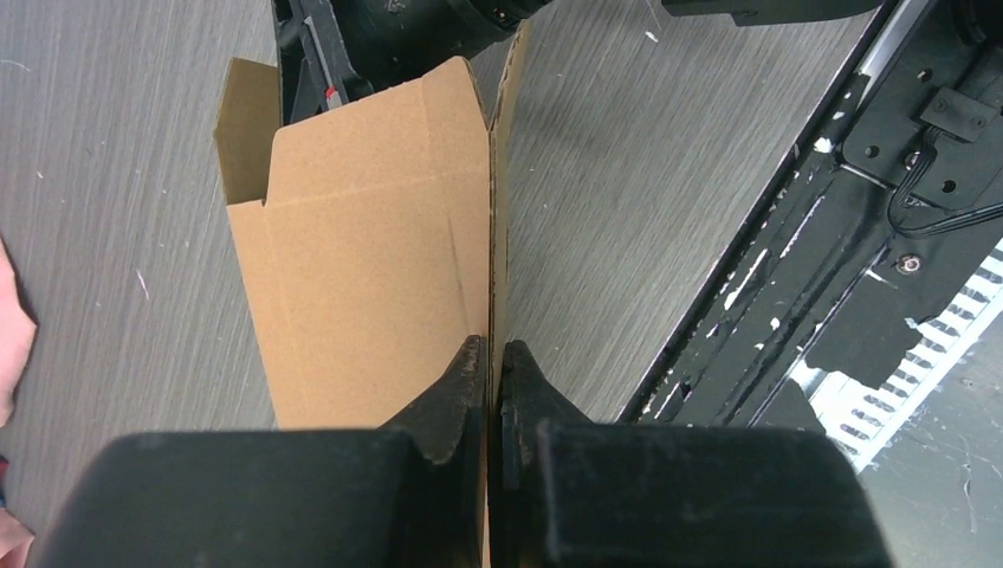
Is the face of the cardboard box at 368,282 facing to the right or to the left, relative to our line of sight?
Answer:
To the left.
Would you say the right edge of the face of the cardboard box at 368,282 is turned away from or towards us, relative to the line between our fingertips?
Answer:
Towards us.
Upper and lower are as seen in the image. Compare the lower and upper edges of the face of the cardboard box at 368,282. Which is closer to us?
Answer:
The upper edge.
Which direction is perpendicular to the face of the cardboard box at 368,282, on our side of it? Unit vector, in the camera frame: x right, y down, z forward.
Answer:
x=-0.36, y=0.12, z=-0.93
